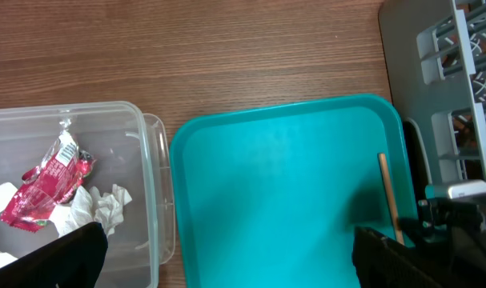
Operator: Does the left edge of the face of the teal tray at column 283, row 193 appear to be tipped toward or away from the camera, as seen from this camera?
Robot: Toward.
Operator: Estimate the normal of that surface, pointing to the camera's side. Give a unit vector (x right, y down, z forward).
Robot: (0.08, -0.06, -1.00)
